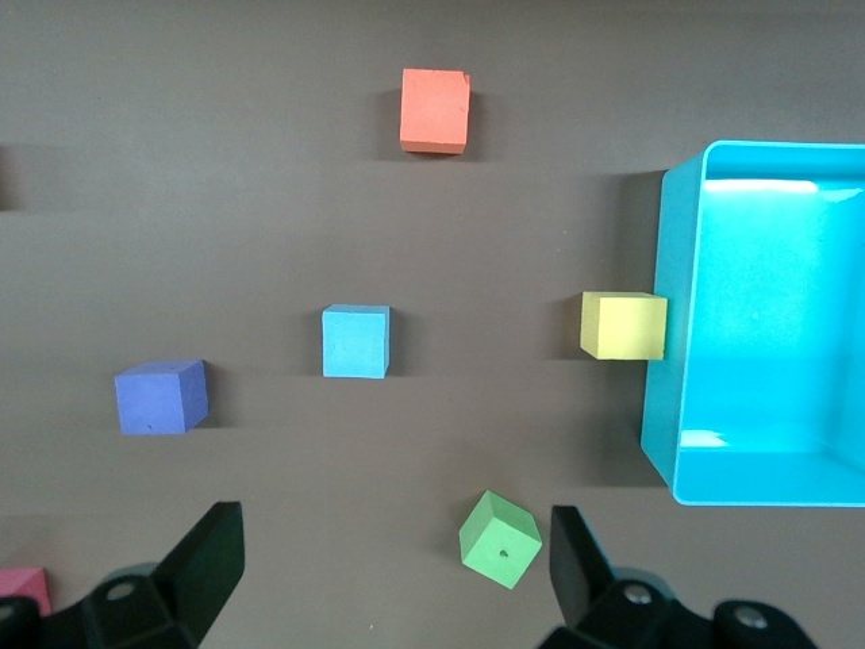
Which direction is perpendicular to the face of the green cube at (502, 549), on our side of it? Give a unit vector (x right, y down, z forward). x=-0.06, y=0.22, z=-0.97
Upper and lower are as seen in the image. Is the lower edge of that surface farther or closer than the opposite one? farther
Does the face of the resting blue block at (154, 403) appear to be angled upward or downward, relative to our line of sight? down
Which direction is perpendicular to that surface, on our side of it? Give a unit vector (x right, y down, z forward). x=0.10, y=0.16, z=-0.98
